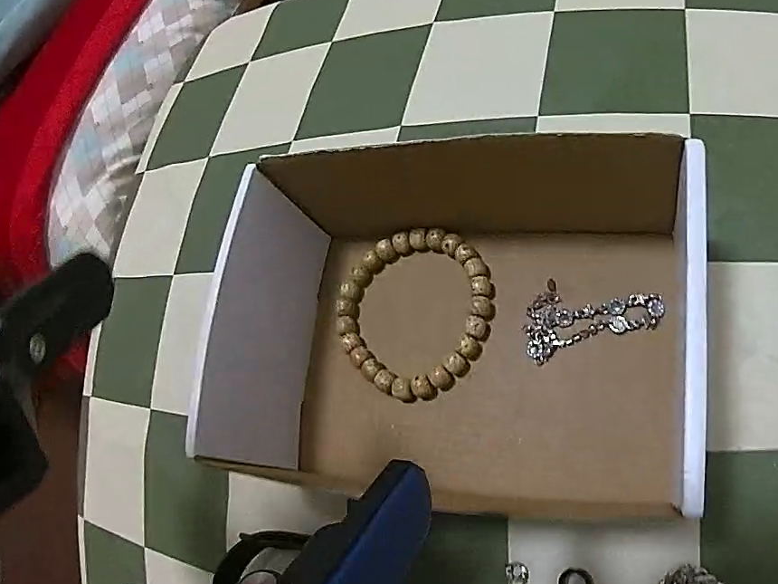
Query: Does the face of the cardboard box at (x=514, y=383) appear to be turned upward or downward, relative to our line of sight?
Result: Up
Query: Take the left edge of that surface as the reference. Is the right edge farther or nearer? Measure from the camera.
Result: Nearer
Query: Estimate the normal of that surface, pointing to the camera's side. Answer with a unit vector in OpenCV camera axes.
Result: x=-0.43, y=-0.32, z=-0.85
